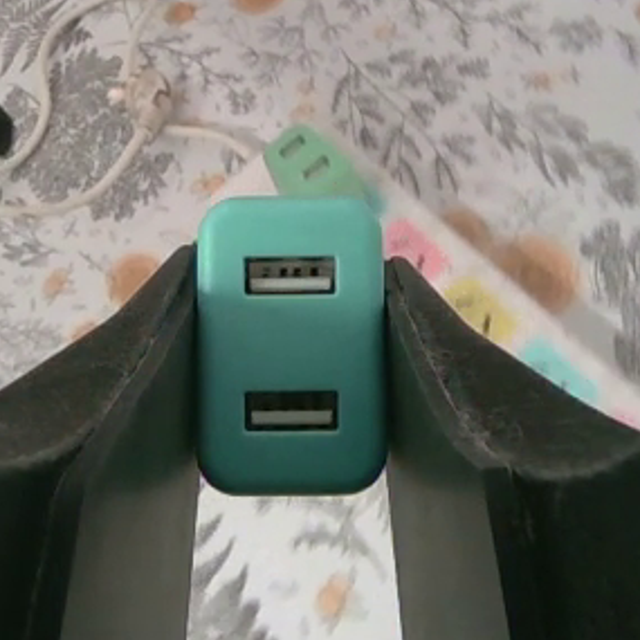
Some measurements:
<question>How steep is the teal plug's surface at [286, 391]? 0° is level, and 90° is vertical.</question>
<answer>33 degrees</answer>
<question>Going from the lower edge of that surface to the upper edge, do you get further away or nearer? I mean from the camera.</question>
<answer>nearer</answer>
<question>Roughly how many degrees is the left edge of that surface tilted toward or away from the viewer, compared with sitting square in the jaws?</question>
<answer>away from the viewer by 2 degrees</answer>
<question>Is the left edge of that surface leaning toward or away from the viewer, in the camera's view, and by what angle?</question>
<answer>away from the viewer by 4 degrees</answer>
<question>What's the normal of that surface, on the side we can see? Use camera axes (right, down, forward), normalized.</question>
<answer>x=-0.03, y=0.12, z=-0.99</answer>
